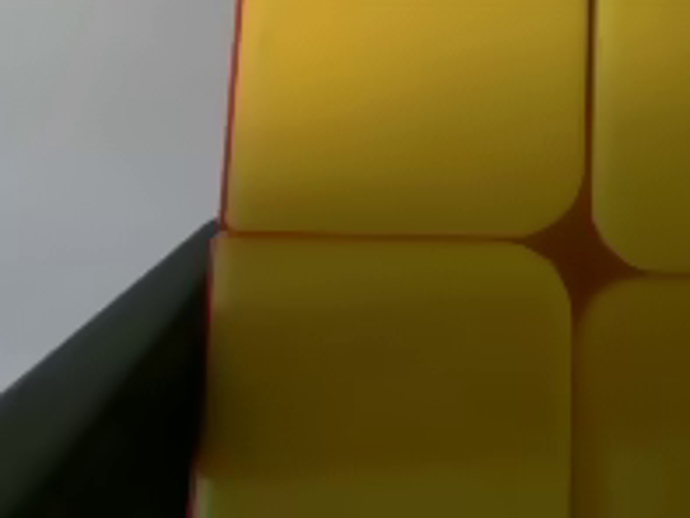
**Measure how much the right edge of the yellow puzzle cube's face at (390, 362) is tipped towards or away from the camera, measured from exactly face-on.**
4° towards.

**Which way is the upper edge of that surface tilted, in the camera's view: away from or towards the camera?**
Towards.

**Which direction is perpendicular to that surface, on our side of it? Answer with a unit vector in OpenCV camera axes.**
[-0.10, 0.15, -0.98]

